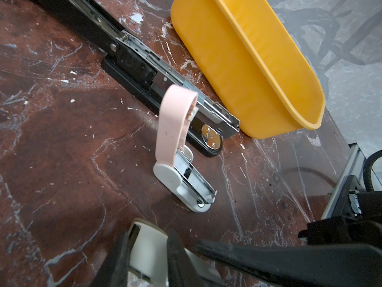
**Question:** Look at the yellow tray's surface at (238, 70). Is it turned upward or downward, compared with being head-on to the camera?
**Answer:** Down

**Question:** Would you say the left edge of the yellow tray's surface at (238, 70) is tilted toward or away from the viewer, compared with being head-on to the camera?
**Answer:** Away

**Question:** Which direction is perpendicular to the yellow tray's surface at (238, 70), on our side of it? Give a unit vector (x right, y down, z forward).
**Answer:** [-0.63, 0.52, -0.57]

